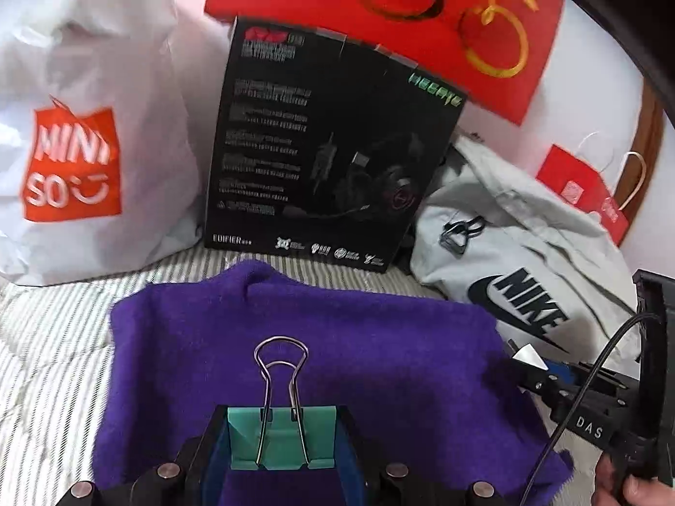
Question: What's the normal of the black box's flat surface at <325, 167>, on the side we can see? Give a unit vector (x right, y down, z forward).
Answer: x=0.19, y=0.58, z=-0.79

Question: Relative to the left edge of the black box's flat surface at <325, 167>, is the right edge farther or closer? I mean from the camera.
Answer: Farther

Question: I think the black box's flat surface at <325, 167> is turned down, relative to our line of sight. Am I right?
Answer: Yes

